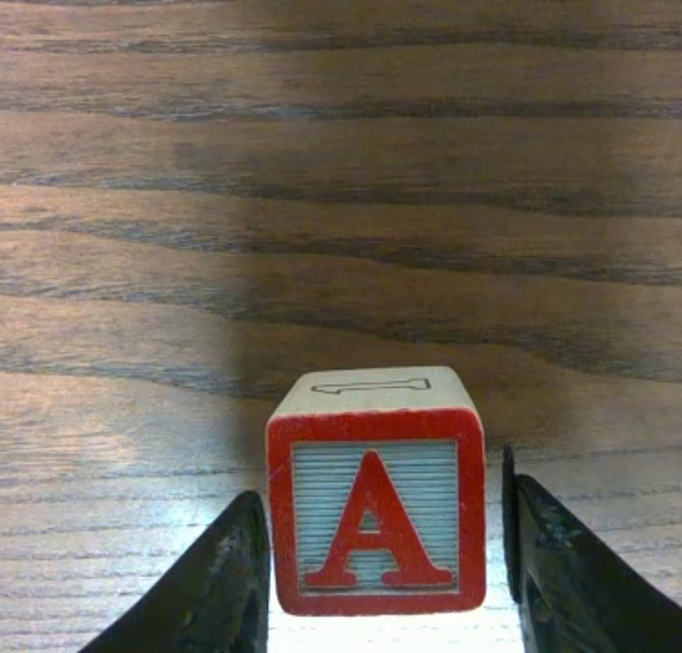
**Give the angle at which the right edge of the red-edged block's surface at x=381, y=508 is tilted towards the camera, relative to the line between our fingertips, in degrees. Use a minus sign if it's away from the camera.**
2

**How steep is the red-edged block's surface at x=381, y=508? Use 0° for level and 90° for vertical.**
1°

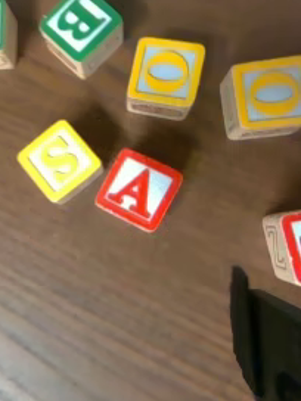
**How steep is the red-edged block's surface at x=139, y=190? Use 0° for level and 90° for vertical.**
1°

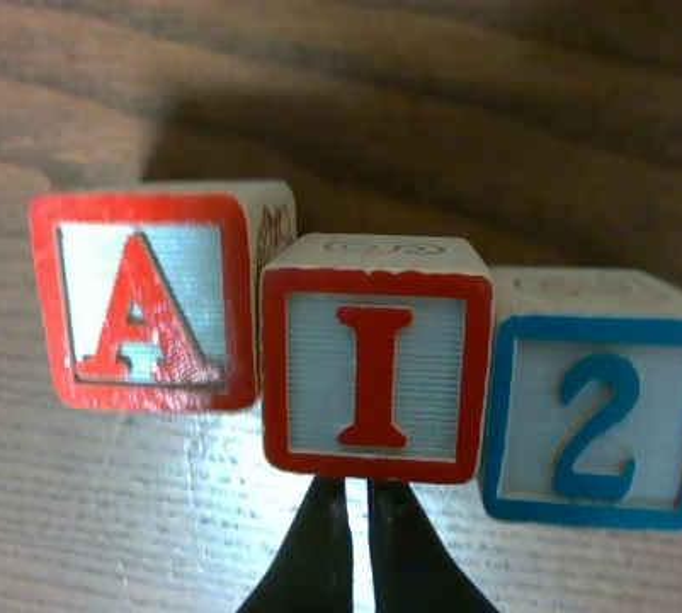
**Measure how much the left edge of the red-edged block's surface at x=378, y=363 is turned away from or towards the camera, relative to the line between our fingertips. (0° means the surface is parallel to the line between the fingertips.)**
away from the camera by 7°

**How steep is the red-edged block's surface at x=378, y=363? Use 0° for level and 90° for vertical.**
1°

